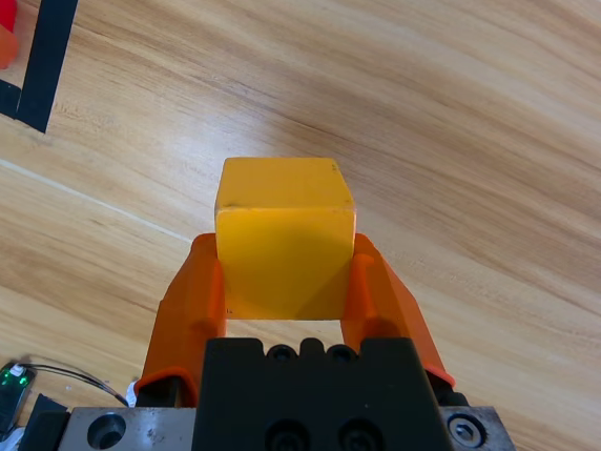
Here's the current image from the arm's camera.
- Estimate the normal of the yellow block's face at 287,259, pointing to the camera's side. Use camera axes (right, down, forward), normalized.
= [0.08, 0.47, -0.88]
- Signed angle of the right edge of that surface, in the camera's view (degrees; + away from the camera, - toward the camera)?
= 3
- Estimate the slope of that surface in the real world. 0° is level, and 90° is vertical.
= 10 degrees
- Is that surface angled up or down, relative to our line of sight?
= Down
